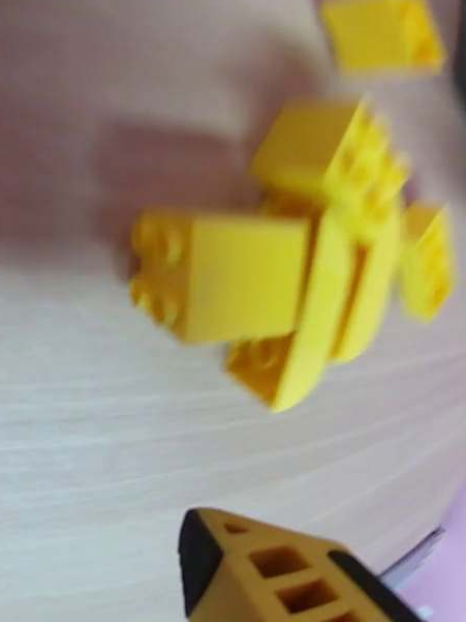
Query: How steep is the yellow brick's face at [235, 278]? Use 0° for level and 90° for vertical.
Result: 1 degree.
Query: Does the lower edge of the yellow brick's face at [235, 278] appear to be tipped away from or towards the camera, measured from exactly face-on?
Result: Away.
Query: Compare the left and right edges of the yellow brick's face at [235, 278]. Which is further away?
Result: Right.
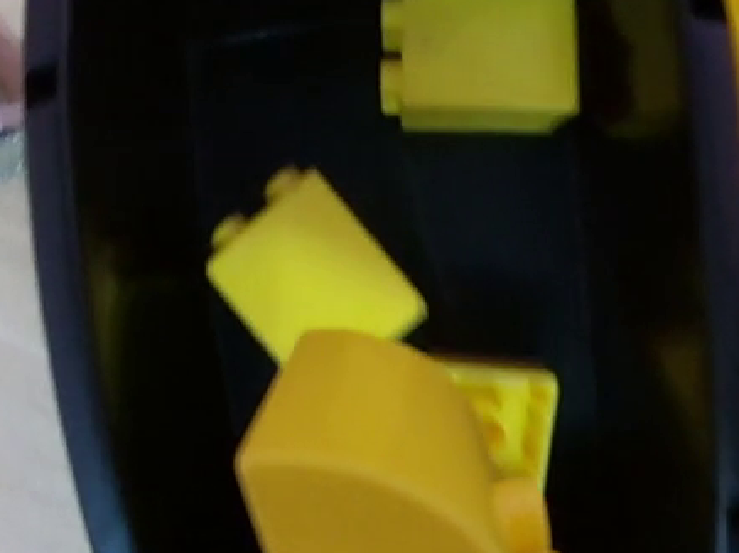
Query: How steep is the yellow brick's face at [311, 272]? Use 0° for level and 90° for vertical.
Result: 2 degrees.
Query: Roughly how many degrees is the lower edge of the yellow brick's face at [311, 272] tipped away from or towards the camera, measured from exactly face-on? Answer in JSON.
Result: {"direction": "away", "degrees": 4}
